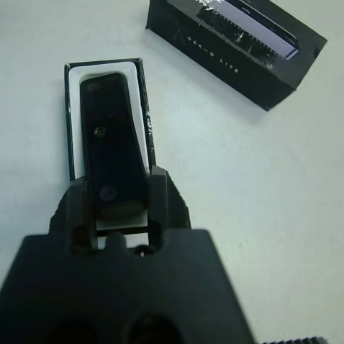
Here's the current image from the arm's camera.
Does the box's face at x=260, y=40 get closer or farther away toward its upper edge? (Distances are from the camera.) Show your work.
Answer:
Normal (right, down, forward): [0.24, -0.24, -0.94]
Result: Farther away.
